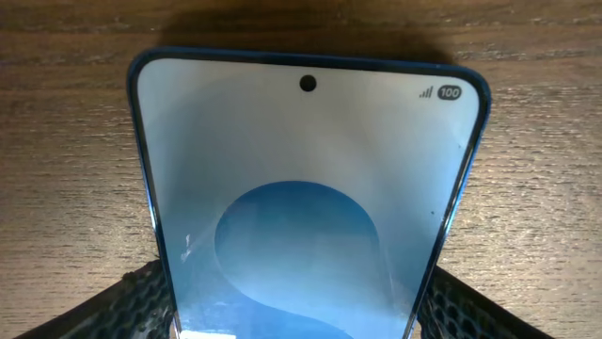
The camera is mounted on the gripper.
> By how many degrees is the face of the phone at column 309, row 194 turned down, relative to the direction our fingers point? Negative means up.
4
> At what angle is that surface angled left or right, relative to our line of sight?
Left by 2°
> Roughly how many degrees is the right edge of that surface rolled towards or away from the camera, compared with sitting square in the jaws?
Towards by 3°
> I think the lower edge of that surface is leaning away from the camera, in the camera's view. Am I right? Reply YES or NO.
YES
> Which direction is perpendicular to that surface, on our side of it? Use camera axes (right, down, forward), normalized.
(-0.05, 0.51, -0.86)
